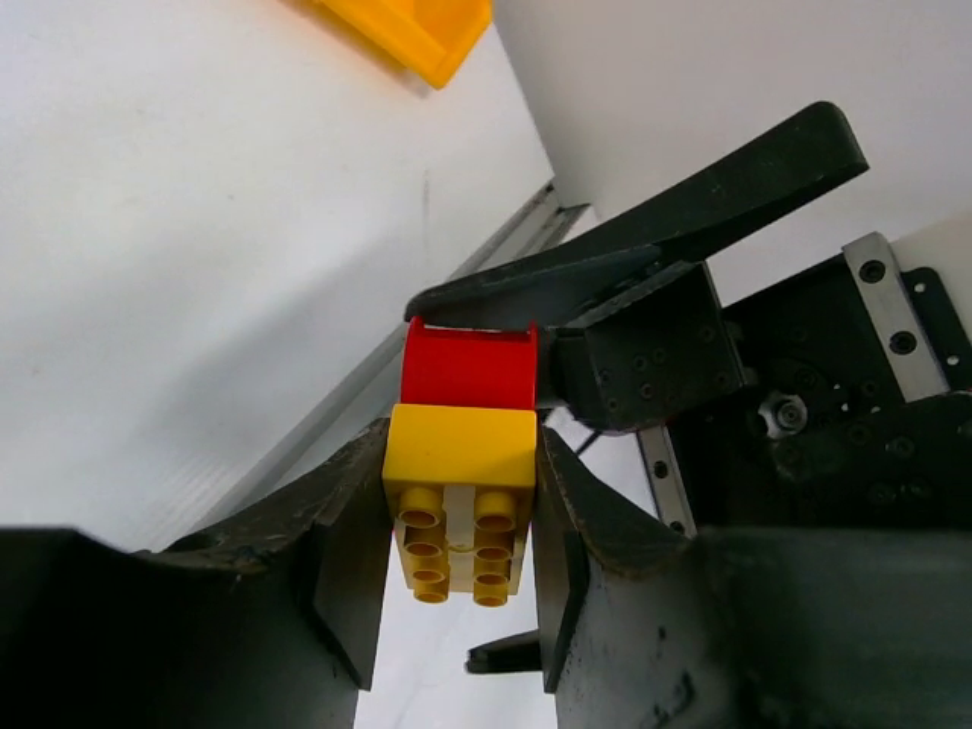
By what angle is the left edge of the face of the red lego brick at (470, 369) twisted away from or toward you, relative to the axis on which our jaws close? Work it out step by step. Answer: Normal (right, down, forward): (0.03, -0.27, -0.96)
Line between the fingertips: (1.00, 0.01, -0.01)
Result: 2 deg toward.
